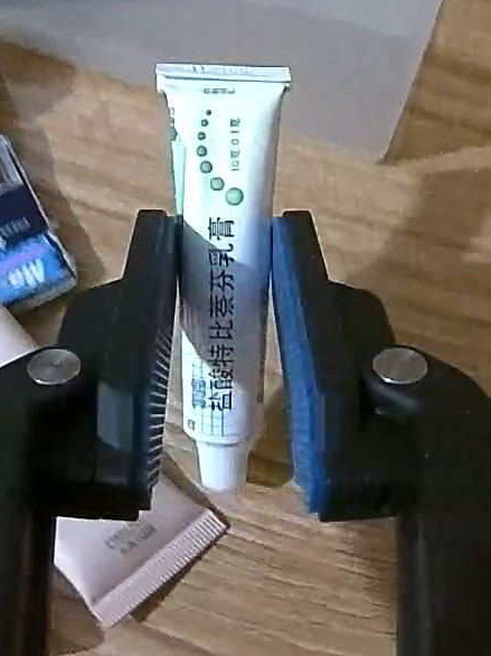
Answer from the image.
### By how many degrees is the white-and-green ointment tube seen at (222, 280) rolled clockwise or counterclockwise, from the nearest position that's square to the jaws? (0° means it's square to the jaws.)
0°.

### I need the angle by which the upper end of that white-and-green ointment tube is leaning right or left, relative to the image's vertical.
0°.

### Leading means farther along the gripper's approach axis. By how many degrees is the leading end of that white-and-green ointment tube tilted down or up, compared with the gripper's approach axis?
71° up.

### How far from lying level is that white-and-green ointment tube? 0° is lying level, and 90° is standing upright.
37°.

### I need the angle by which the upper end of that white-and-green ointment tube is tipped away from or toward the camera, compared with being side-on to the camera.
15° toward.

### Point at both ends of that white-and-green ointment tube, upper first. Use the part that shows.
(222, 65) and (222, 494)

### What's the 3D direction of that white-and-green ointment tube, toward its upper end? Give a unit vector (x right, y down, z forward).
[0.00, -0.95, -0.30]

